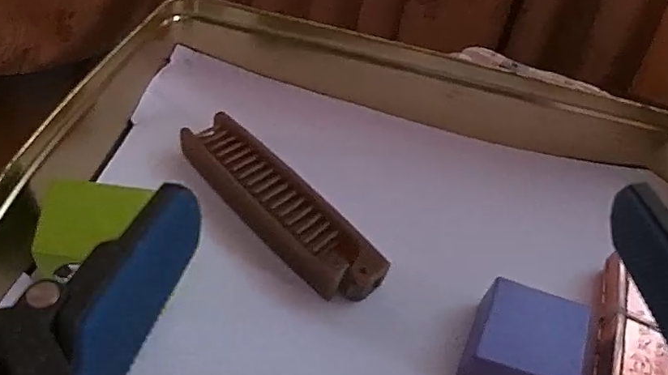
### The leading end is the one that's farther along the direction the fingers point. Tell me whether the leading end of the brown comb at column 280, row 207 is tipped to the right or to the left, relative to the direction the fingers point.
Left.

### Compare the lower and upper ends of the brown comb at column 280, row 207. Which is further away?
Upper.

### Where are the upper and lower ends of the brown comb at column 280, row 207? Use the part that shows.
column 196, row 115 and column 370, row 293

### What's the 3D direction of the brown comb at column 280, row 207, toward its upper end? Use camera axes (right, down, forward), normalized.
(-0.68, -0.62, 0.39)

